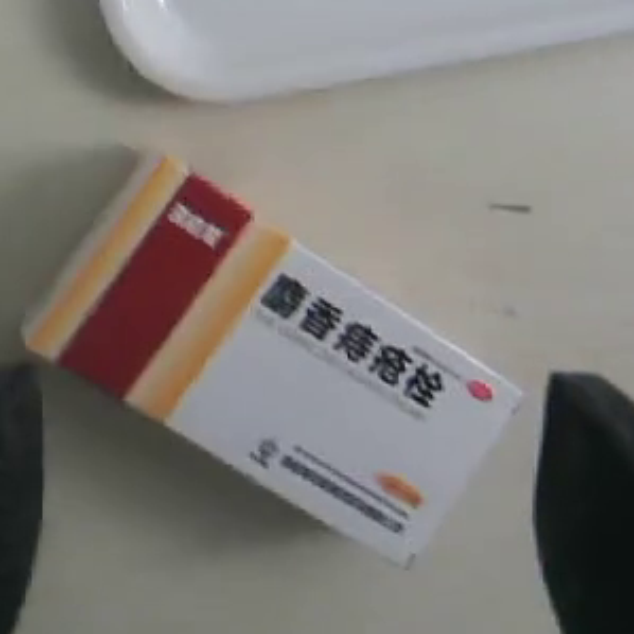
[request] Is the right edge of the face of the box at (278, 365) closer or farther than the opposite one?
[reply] farther
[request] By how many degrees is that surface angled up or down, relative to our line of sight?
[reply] 18° down
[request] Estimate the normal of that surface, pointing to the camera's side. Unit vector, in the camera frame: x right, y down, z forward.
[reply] (0.24, 0.25, -0.94)
